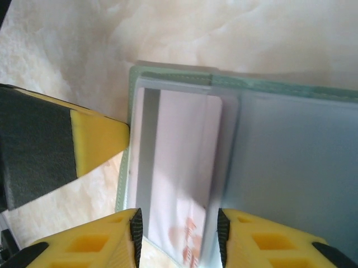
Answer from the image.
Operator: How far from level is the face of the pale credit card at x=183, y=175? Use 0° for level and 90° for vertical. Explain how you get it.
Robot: Normal (right, down, forward): (-0.57, 0.10, -0.82)
Up: (-0.63, 0.09, -0.77)
Result: 4°
